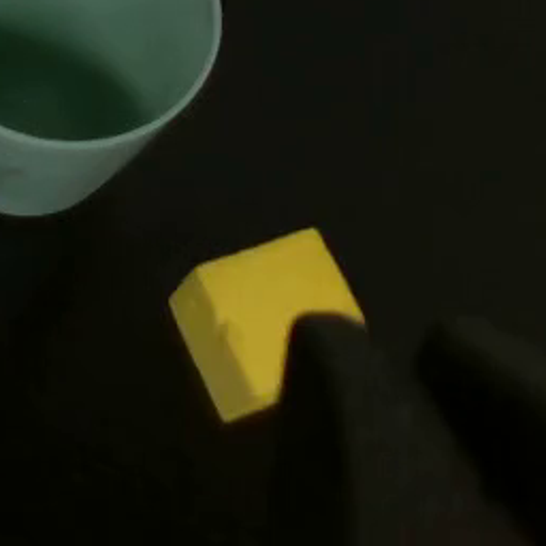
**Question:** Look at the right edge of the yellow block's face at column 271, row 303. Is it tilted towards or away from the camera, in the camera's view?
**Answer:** Away from the camera

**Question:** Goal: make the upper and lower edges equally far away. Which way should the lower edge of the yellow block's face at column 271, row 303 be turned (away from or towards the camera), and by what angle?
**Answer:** Turn it 12° away from the camera

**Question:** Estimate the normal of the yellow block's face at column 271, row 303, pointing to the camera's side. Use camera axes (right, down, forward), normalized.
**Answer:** (0.36, -0.21, -0.91)

